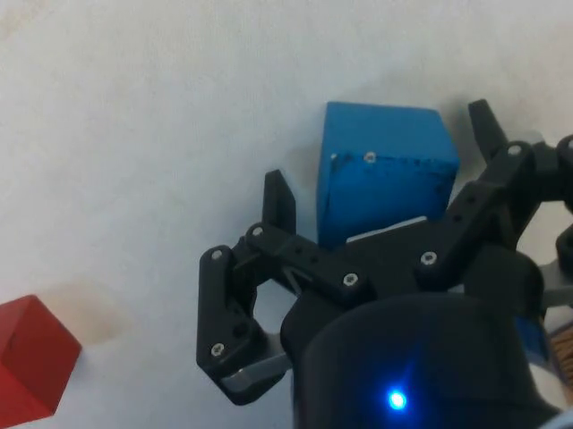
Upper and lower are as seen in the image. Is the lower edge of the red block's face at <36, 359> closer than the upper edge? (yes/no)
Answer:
Yes
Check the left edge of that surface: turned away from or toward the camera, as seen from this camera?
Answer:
Toward
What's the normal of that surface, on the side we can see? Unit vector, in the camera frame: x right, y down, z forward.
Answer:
x=0.92, y=-0.33, z=-0.23
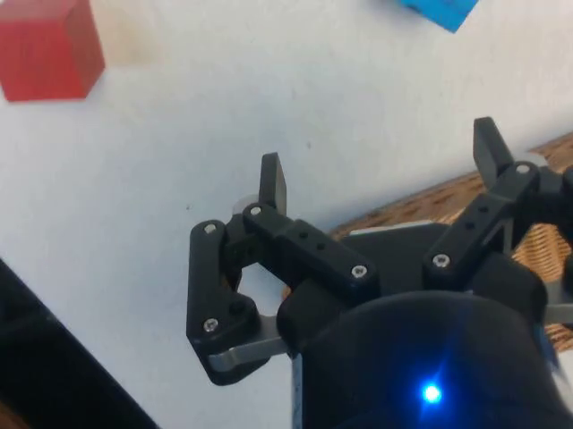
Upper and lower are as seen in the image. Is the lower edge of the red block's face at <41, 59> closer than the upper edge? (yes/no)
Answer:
No
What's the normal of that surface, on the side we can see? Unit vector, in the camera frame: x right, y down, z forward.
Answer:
x=0.00, y=0.60, z=-0.80
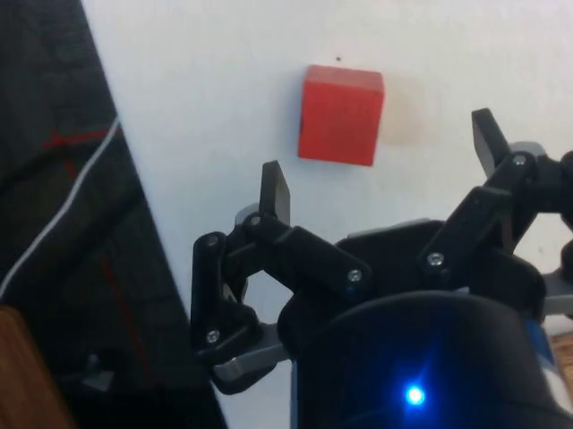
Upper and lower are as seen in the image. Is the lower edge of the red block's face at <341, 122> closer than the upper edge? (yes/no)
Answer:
No
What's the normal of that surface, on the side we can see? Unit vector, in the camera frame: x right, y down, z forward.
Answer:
x=-0.12, y=0.43, z=-0.89
